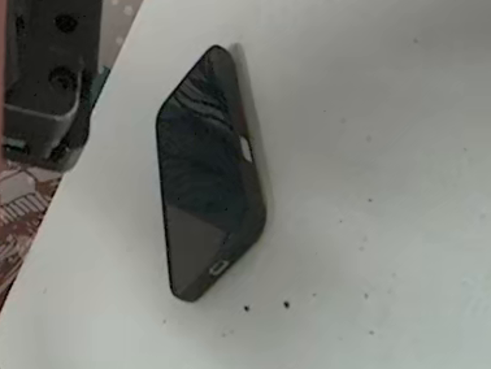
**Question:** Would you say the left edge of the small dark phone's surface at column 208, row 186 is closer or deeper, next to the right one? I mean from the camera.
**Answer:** Deeper.

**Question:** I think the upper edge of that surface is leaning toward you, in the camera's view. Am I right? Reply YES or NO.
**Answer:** NO

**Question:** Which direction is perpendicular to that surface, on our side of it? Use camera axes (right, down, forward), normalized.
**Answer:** [-0.76, -0.38, -0.52]

